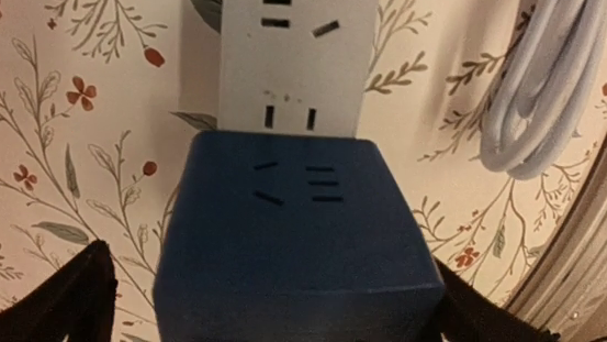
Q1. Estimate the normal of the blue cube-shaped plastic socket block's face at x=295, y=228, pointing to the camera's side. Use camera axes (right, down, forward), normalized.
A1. x=0.14, y=-0.81, z=-0.57

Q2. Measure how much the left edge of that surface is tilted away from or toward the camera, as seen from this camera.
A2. Toward by 11°

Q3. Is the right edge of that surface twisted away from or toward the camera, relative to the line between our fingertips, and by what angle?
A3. Away by 4°

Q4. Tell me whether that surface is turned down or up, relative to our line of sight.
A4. Up

